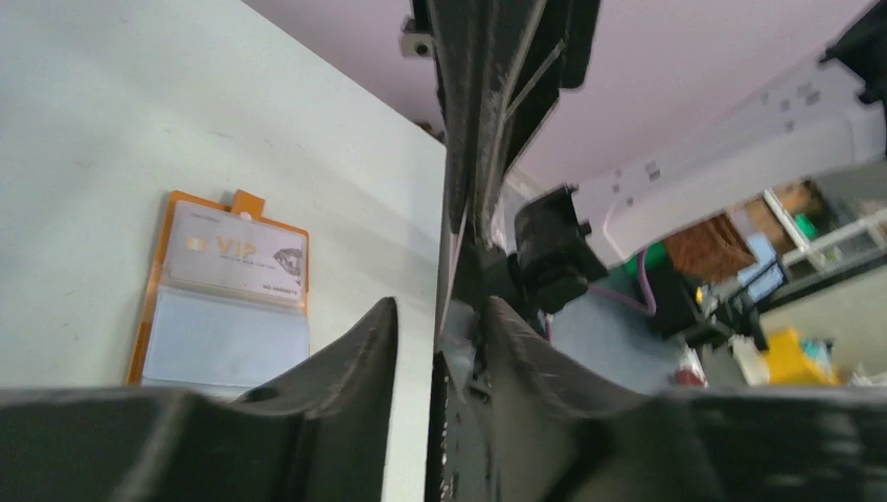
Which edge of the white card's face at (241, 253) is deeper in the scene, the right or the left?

the right edge

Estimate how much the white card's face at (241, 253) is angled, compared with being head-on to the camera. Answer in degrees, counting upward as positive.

30

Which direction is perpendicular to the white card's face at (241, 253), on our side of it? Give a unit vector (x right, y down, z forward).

x=0.65, y=-0.47, z=-0.60

